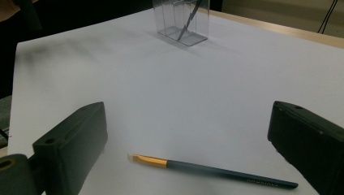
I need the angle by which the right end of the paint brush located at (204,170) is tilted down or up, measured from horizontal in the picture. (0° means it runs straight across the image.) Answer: 10 degrees down.
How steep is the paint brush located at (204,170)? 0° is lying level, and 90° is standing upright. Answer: 1 degree.
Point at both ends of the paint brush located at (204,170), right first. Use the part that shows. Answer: (298,187) and (128,156)
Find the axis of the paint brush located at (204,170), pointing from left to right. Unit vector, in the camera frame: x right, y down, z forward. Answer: [0.97, 0.09, -0.22]
